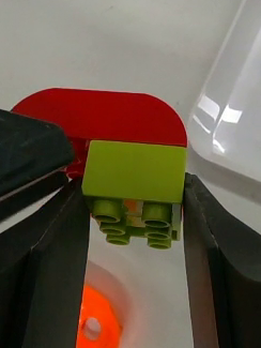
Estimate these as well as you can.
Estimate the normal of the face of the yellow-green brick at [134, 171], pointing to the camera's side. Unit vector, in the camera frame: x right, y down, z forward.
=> [-0.09, -0.34, -0.94]
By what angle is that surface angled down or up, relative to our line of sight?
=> 20 degrees up
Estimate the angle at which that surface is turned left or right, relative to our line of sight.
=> 5 degrees left
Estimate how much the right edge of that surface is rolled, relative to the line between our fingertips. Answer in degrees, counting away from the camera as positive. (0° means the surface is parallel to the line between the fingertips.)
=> -2
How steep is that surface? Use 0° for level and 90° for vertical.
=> 22 degrees
